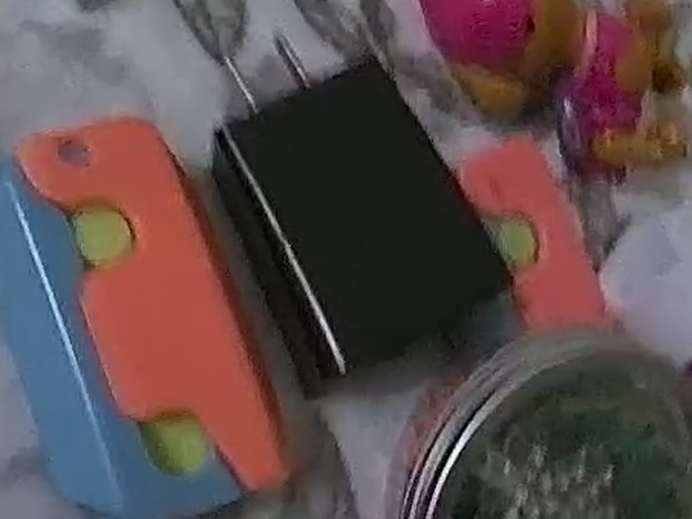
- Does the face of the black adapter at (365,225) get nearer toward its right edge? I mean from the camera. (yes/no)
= No.
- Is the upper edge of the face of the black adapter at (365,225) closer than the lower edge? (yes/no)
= No.
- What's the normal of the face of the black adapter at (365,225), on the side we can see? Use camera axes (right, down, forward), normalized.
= (0.20, -0.30, -0.93)
